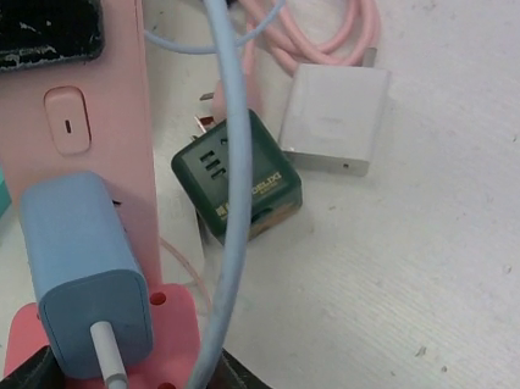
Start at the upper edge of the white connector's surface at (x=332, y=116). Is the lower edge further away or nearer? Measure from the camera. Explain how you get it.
Normal (right, down, forward): [-0.07, -0.27, -0.96]
Result: Nearer

